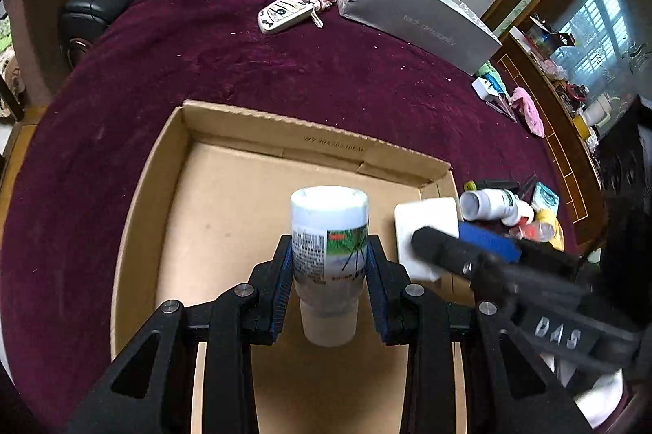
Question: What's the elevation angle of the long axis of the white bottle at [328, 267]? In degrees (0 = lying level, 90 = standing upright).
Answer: 35 degrees

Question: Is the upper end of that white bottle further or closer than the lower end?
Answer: closer

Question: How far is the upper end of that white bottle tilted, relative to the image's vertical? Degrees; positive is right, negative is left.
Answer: 0

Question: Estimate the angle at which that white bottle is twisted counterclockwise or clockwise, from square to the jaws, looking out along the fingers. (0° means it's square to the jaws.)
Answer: 1 degree counterclockwise

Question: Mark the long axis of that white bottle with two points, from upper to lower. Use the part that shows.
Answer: [328, 186] and [329, 346]

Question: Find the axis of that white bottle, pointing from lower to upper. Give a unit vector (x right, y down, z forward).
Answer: [-0.01, -0.94, -0.33]

